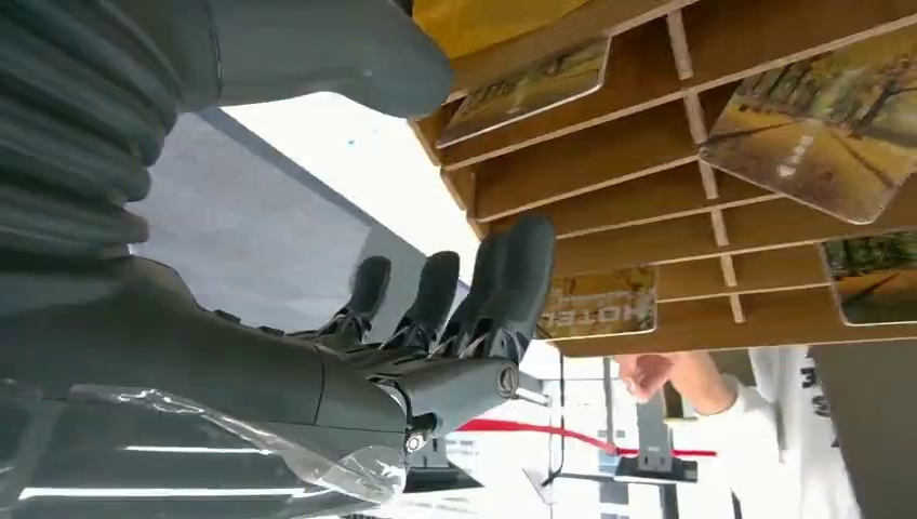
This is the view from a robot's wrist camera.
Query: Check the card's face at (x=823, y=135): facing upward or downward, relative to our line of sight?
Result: upward
